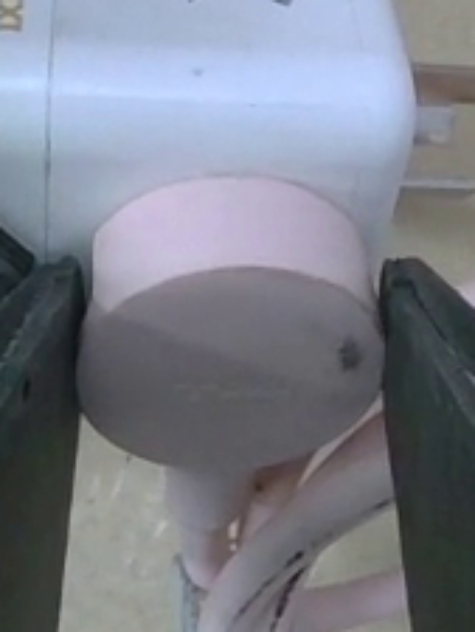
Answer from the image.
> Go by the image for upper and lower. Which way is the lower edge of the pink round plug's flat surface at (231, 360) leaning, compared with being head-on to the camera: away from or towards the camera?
away
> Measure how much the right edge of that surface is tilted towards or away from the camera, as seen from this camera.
2 deg away
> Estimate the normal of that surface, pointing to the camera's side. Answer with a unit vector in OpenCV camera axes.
[0.03, 0.67, -0.74]
